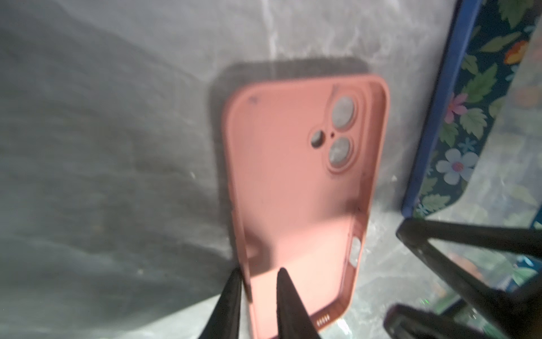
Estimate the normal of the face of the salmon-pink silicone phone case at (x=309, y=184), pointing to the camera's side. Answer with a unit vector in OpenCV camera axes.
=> (0.44, 0.33, -0.83)
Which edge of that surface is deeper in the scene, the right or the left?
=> Right.
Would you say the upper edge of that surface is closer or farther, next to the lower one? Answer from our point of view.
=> Closer.
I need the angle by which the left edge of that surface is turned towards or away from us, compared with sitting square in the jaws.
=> Towards by 23°.
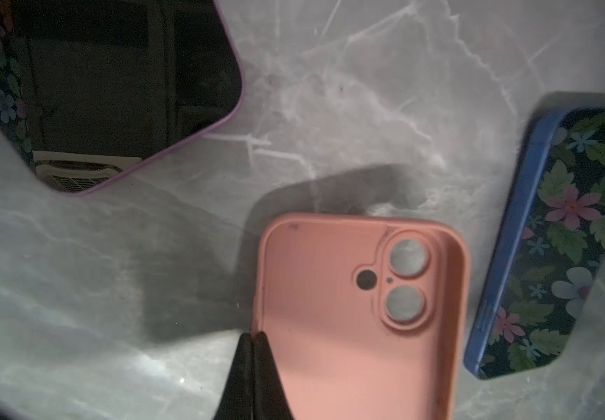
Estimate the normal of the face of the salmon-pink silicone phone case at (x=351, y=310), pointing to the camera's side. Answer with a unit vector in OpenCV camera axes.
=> (0.32, 0.18, -0.93)
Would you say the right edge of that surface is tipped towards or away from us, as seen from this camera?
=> Away.
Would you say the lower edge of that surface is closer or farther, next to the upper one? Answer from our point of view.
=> Farther.
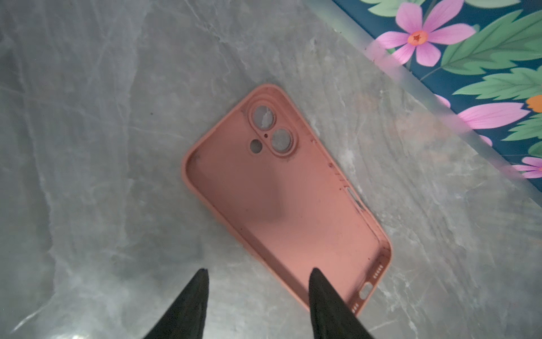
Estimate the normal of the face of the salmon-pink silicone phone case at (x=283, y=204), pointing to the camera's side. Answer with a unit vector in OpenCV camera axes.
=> (0.35, -0.02, -0.94)
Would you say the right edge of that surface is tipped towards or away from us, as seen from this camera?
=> Away.
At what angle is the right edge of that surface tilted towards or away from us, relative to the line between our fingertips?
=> Away by 16°.
